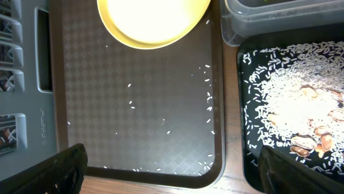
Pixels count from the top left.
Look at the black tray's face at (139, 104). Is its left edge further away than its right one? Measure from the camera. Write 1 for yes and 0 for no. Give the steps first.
Normal (right, down, forward): [-0.27, 0.04, -0.96]
Result: 1

